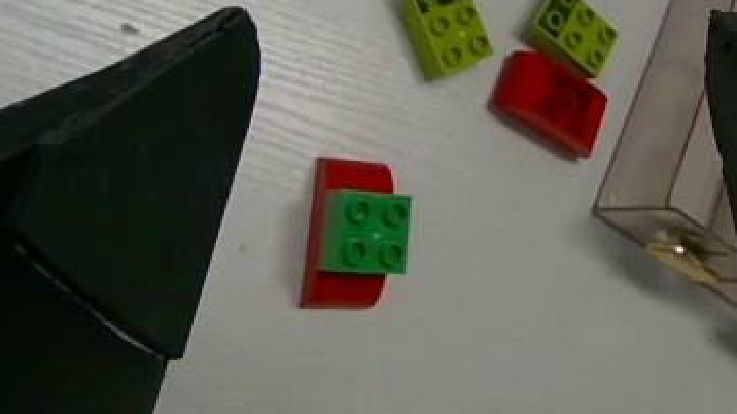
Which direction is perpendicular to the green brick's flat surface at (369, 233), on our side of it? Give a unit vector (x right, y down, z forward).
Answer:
(0.33, 0.02, -0.94)
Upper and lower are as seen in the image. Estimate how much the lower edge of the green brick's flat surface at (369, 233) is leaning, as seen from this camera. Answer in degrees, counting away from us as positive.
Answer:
3
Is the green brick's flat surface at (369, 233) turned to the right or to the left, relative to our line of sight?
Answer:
to the right
